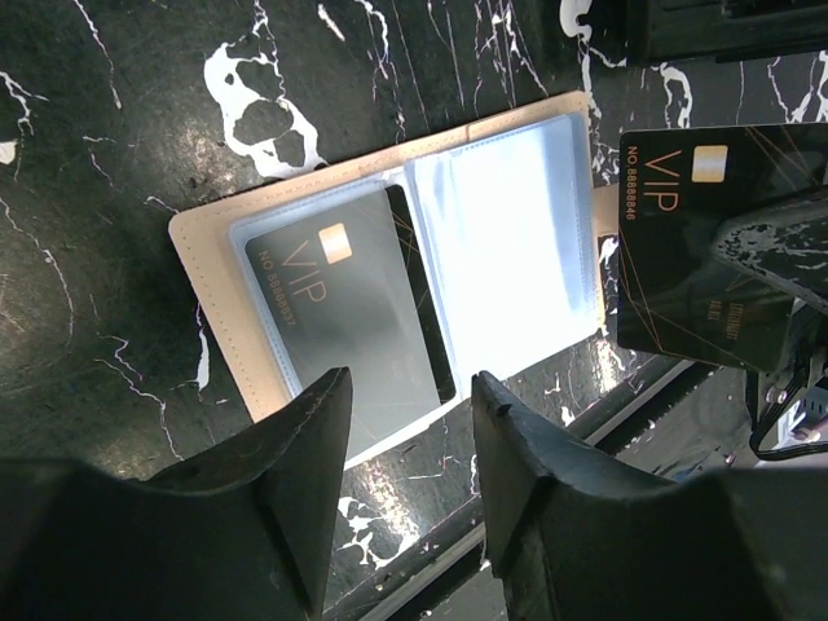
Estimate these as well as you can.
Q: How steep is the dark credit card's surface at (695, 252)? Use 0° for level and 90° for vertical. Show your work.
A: Normal (right, down, forward): [-0.51, 0.51, -0.69]
Up: [0.49, 0.27, -0.83]
Result: 63°
